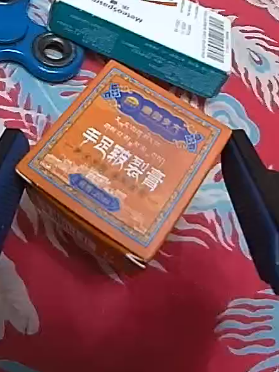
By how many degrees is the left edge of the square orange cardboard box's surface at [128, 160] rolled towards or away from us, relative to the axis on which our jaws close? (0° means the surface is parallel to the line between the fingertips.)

towards by 5°

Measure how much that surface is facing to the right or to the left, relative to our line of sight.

right by 7°

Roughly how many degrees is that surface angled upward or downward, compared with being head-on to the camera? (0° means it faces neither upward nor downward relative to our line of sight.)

up by 22°

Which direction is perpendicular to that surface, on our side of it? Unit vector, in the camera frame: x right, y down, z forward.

[0.13, -0.31, -0.94]

